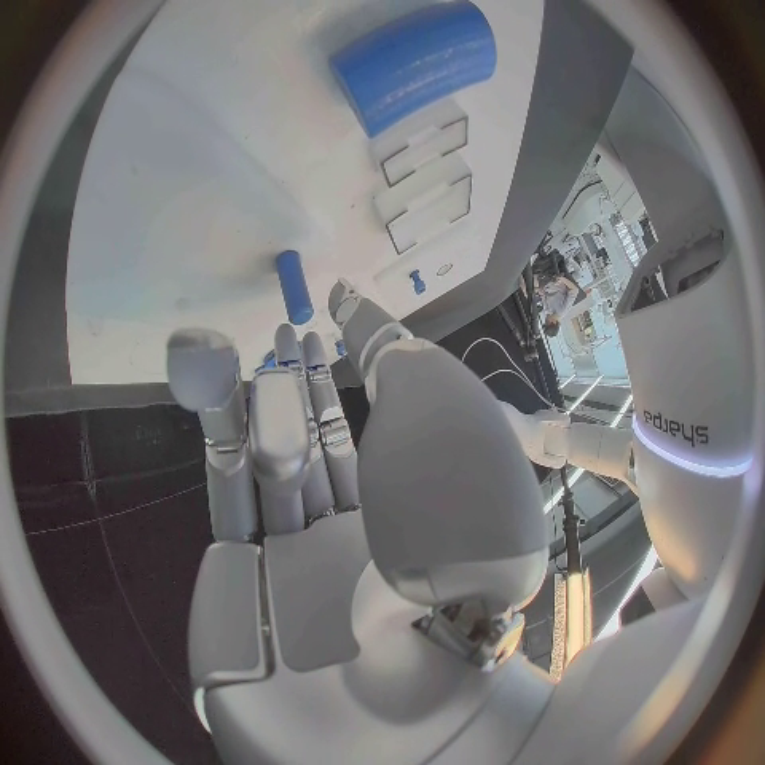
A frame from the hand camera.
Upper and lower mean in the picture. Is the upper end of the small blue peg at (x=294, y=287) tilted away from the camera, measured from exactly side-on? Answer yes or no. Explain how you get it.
Ends: upper (x=284, y=250); lower (x=304, y=323)
Axis, lower to upper (right, down, forward): x=-0.40, y=-0.91, z=0.09
Result: yes
